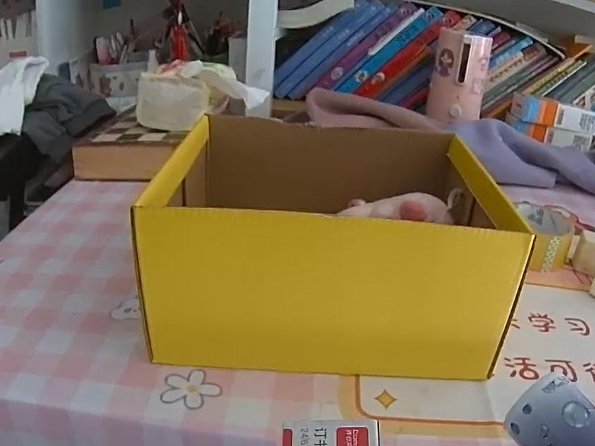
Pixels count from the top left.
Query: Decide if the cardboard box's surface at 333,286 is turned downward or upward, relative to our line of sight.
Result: Downward
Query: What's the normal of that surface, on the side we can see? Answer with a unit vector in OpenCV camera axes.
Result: (-0.03, 0.45, -0.89)
